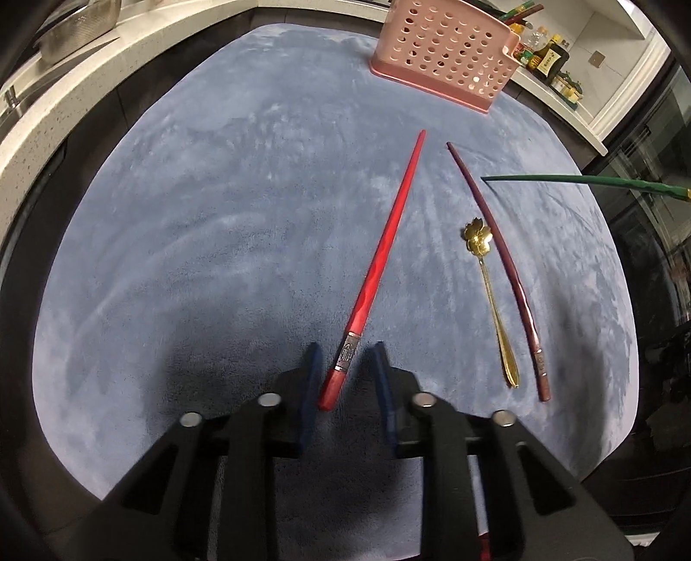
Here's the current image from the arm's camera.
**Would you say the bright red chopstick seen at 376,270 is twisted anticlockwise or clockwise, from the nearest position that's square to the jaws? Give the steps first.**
Ends: upper 423,129; lower 323,410
Axis, lower to upper (right, down, forward): [0.35, -0.83, 0.43]
Fingers: [-0.01, -0.27, 0.96]
Result: Clockwise.

